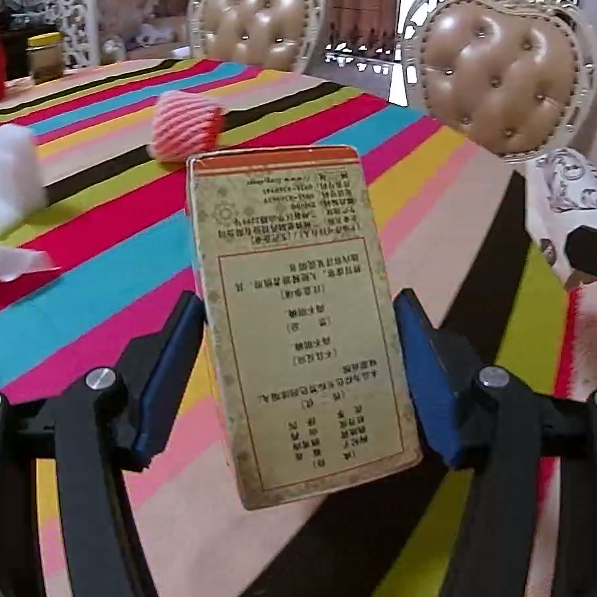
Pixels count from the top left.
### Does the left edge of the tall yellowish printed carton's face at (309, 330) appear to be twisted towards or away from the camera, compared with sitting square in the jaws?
Towards.

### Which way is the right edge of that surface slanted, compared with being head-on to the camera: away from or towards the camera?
Away.

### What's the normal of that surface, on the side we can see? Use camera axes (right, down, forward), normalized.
(0.26, -0.05, -0.97)

